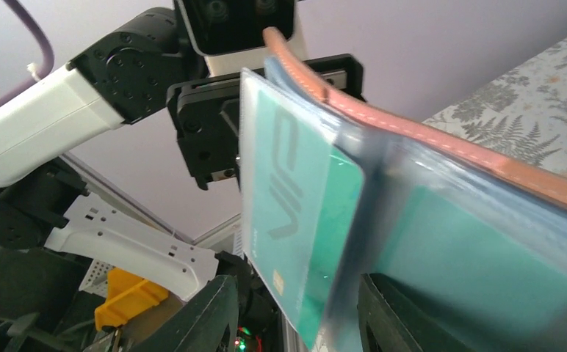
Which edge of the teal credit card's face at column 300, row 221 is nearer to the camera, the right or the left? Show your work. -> Normal (right, down, forward): [-0.82, 0.25, -0.52]
Result: The right edge.
